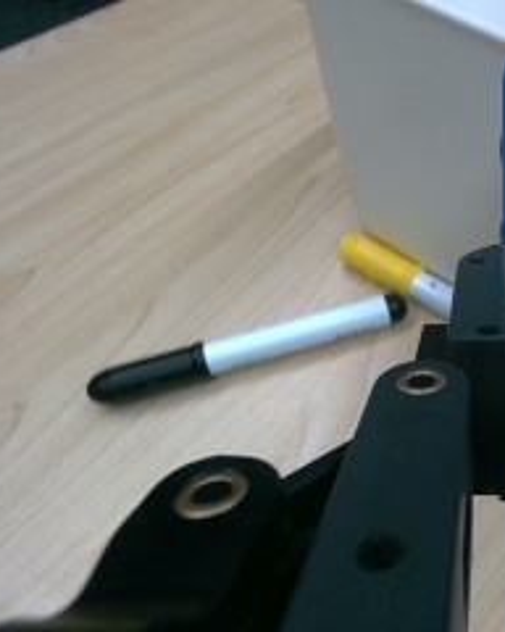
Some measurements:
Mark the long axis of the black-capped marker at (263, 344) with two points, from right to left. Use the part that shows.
(406, 303) and (88, 394)

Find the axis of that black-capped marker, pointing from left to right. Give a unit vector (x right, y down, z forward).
(0.95, -0.28, -0.11)

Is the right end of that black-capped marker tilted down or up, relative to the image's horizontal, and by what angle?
16° up

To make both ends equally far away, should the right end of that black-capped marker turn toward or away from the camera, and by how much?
turn it 6° away from the camera

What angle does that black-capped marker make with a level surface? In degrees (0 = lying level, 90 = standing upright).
1°

